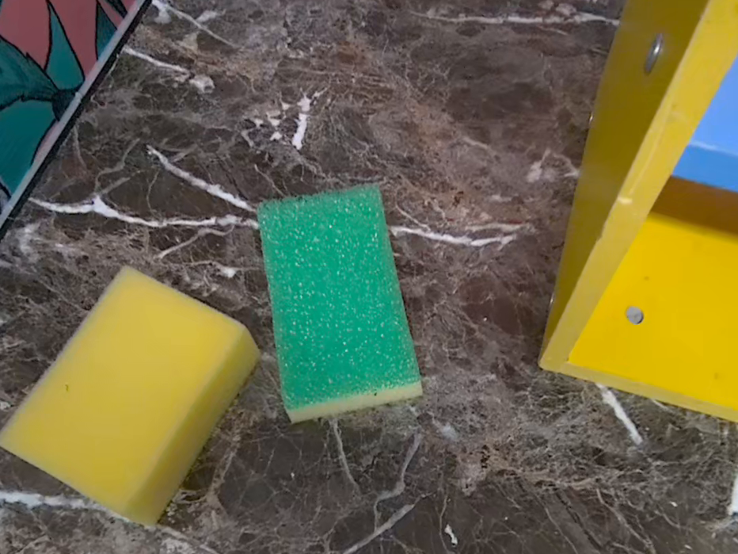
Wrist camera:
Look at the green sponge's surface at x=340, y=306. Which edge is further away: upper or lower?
the upper edge
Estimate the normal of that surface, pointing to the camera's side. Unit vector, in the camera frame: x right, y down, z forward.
(-0.05, -0.55, -0.83)
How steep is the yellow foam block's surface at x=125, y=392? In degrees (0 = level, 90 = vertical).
1°
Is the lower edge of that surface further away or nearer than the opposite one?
nearer
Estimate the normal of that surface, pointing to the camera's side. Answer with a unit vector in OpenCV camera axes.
(-0.06, -0.56, -0.82)
